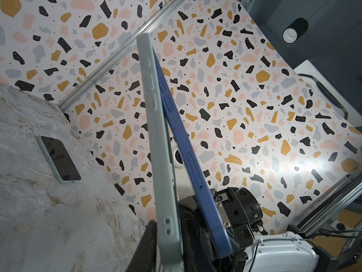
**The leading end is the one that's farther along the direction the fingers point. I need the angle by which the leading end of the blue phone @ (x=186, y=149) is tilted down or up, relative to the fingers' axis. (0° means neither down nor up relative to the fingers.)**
up by 49 degrees

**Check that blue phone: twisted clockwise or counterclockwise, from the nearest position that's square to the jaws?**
counterclockwise

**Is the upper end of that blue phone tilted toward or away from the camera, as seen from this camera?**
away

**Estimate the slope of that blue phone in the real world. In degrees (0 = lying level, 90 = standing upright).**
18 degrees

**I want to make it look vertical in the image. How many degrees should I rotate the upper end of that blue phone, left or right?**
turn it right by 20 degrees

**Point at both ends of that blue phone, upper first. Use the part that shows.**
(x=150, y=53) and (x=226, y=256)

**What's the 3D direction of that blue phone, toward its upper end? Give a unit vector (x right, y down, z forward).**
[-0.36, -0.90, 0.24]

